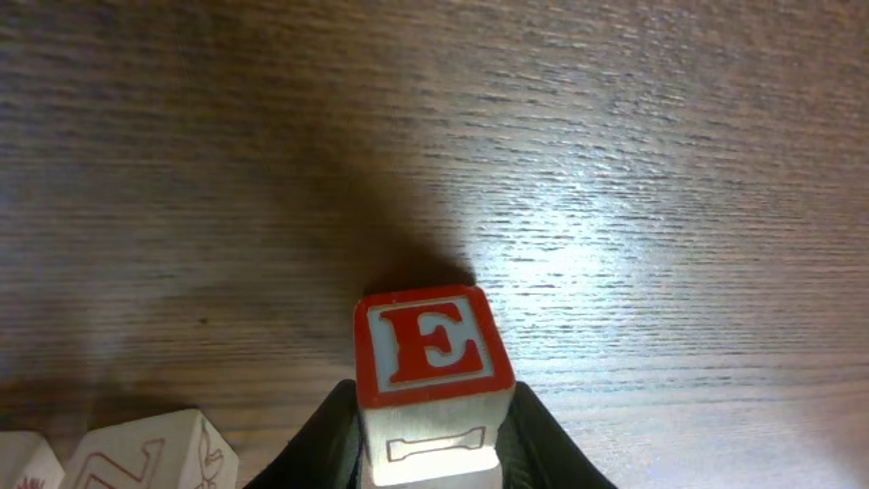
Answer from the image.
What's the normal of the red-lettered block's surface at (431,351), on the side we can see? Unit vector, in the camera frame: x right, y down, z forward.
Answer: x=0.05, y=-0.70, z=-0.71
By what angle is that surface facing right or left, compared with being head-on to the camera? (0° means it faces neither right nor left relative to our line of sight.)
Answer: 3° right.
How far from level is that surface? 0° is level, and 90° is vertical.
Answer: 81°.
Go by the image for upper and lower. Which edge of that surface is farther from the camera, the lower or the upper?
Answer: Upper.
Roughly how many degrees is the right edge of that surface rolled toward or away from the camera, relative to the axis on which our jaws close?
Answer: 3° away.
